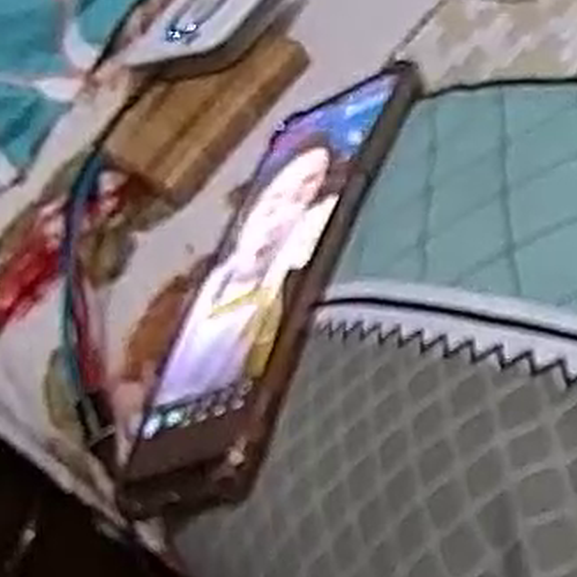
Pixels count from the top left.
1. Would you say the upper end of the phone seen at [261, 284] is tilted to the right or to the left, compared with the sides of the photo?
Right
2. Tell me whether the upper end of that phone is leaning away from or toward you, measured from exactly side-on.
Away
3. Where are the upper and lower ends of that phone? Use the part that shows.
[382, 48] and [168, 534]
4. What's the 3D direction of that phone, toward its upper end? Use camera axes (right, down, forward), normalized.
(0.35, -0.79, 0.50)
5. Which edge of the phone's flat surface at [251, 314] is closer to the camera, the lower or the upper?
Lower
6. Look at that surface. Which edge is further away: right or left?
Left
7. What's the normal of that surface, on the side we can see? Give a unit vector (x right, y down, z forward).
(-0.68, -0.58, -0.44)
